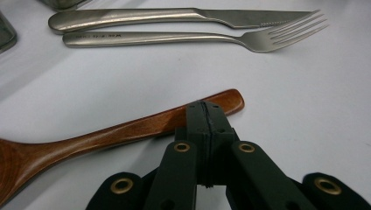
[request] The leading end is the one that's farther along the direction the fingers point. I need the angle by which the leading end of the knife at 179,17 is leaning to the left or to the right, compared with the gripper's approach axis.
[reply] Right by 75°
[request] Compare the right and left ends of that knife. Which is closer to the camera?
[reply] Left
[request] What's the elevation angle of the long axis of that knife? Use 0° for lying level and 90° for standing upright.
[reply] 1°
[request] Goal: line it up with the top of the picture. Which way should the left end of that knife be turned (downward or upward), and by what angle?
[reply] Turn it down by 1°
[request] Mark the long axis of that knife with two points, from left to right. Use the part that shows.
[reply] 46,16 and 307,18
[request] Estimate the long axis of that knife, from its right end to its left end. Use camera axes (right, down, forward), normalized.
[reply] x=-0.97, y=0.10, z=-0.23
